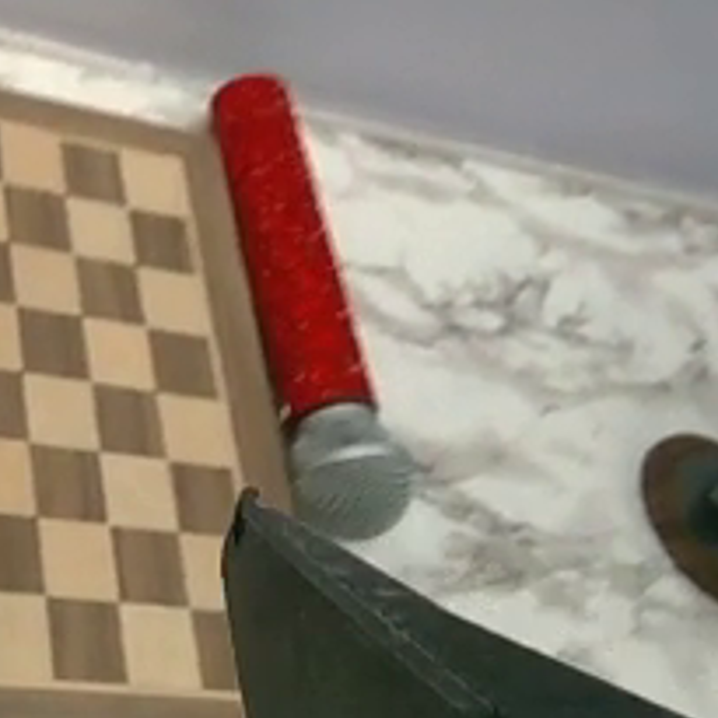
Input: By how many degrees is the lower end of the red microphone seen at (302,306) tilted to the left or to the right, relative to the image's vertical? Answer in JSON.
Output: {"direction": "right", "degrees": 15}
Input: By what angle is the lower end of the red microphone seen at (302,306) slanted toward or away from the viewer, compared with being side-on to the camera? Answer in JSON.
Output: {"direction": "toward", "degrees": 34}
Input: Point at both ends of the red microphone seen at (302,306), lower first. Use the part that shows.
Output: (362,539) and (242,77)
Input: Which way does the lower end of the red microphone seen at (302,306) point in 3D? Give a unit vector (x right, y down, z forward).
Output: x=0.22, y=0.84, z=-0.50
